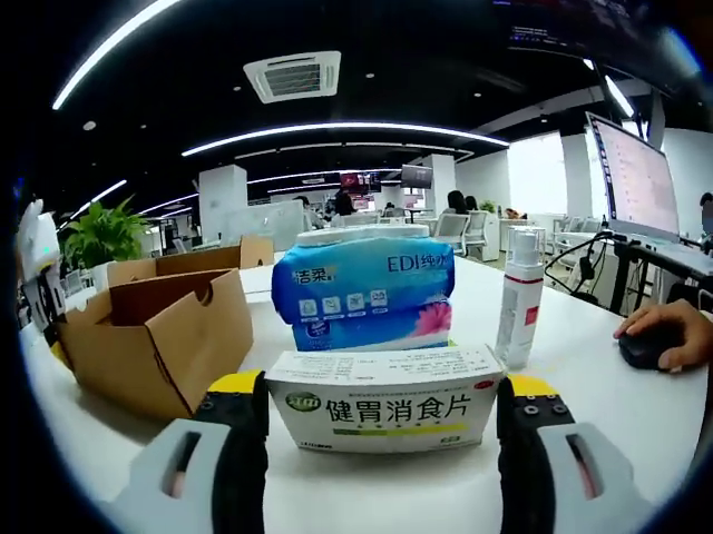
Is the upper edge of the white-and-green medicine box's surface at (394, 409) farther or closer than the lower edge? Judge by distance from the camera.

closer

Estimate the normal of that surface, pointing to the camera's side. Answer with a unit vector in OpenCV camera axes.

x=-0.13, y=0.25, z=-0.96

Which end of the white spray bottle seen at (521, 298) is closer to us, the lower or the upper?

the upper end

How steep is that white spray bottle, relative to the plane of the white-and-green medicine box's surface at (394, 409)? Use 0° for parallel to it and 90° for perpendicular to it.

4°

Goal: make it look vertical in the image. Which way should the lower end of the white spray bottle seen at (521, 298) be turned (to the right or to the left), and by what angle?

turn it 7° to the right

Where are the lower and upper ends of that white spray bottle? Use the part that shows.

(508, 369) and (525, 226)

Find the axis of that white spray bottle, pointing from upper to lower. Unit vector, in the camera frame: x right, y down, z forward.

x=0.07, y=0.98, z=0.17

